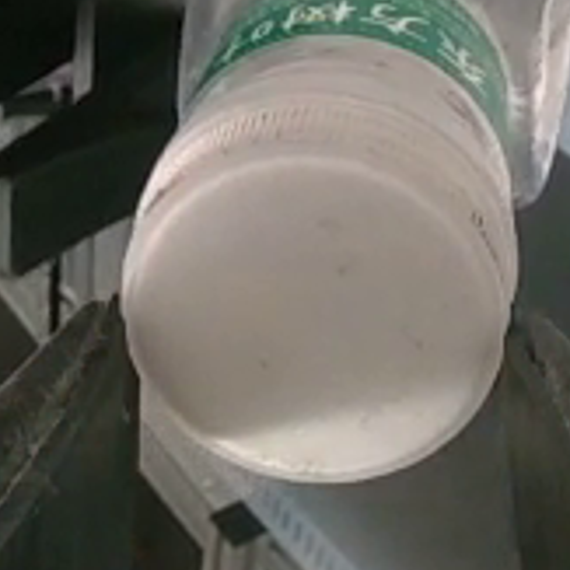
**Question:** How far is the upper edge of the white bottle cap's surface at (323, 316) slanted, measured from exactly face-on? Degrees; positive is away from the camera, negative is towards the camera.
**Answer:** -21

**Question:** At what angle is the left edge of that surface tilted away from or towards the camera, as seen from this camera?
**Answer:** 7 degrees away.

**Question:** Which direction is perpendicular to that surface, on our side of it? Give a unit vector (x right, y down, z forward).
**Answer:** [-0.14, 0.34, -0.93]

